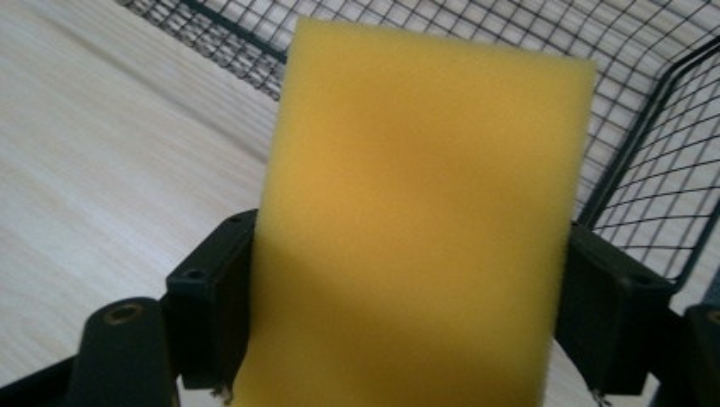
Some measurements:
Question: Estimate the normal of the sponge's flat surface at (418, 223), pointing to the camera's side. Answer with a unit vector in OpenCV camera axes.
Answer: [-0.07, 0.03, -1.00]

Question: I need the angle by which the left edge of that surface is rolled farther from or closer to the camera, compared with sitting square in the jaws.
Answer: farther from the camera by 5°

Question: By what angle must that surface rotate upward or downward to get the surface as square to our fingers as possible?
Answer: turn it downward by 15°

